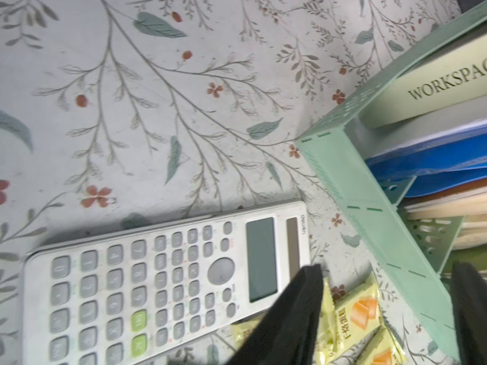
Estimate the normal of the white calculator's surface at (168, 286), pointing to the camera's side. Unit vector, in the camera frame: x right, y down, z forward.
x=0.22, y=-0.01, z=-0.98
